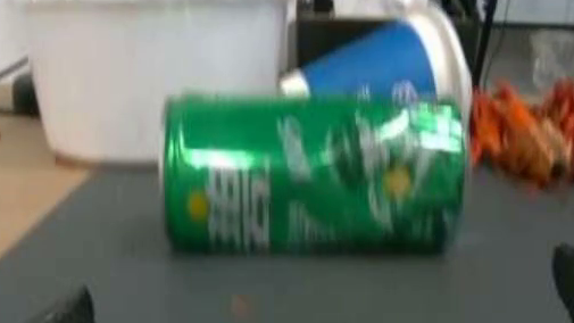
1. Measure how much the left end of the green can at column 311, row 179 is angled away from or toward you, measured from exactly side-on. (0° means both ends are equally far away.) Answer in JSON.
{"direction": "toward", "degrees": 4}
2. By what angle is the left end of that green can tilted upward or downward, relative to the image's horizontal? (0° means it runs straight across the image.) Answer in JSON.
{"direction": "none", "degrees": 0}
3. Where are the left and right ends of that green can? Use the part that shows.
column 161, row 180 and column 467, row 179
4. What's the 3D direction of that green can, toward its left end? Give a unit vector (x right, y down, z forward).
(-1.00, 0.00, -0.01)
